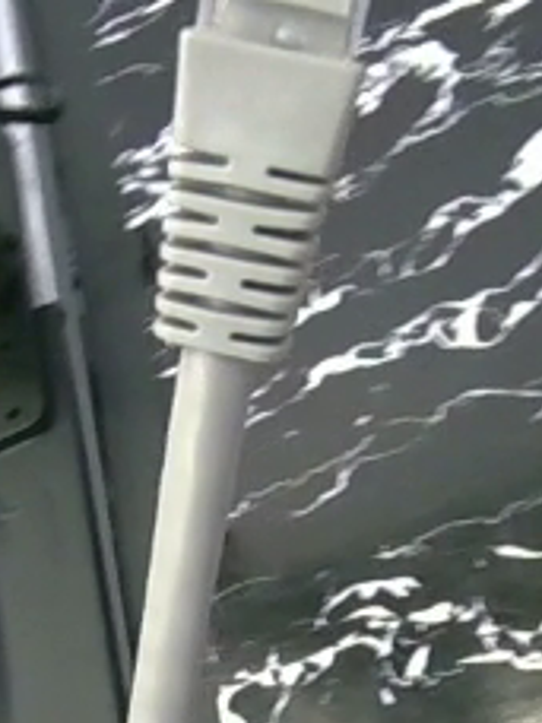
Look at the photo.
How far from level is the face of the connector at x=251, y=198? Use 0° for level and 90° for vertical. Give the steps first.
Normal (right, down, forward): [-0.02, 0.22, -0.98]
Up: [-0.33, -0.56, -0.76]
Result: 51 deg.

